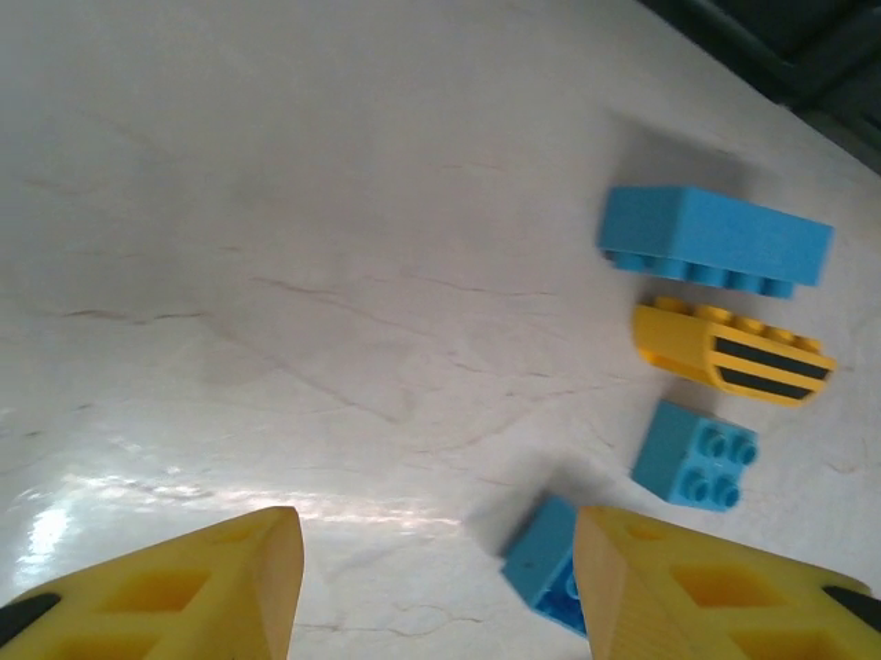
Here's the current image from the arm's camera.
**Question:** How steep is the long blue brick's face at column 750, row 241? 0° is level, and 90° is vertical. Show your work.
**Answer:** Normal (right, down, forward): [0.39, 0.22, -0.90]
Up: [0.39, 0.21, -0.90]
Result: 0°.

